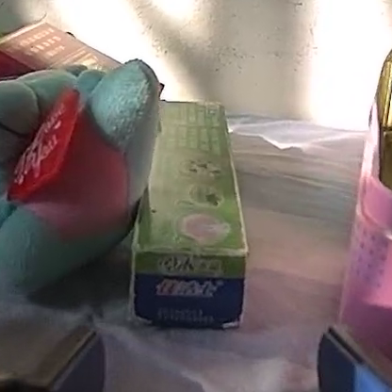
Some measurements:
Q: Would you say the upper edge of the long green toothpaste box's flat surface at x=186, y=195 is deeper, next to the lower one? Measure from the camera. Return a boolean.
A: True
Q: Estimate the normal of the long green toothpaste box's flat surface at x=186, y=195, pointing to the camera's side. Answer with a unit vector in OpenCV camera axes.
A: (0.06, -0.93, -0.37)
